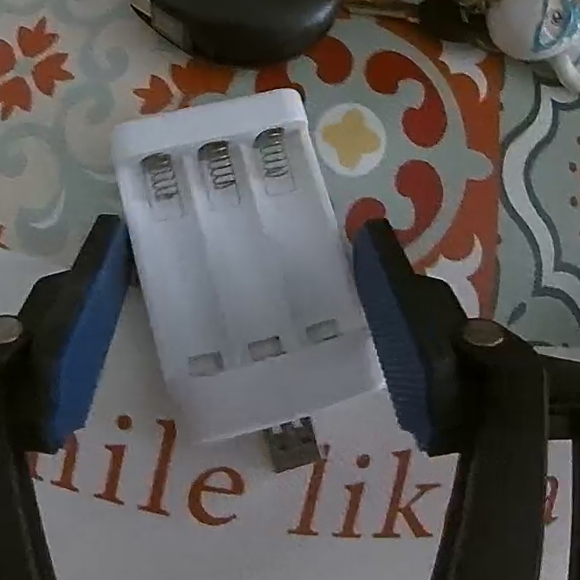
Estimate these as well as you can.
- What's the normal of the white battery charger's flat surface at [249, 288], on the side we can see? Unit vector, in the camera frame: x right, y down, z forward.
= x=0.16, y=-0.03, z=-0.99
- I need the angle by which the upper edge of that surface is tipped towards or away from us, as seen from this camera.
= 2 degrees away
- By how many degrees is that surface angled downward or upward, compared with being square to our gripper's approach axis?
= 38 degrees up
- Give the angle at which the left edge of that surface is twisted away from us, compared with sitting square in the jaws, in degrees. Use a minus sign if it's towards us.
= -3
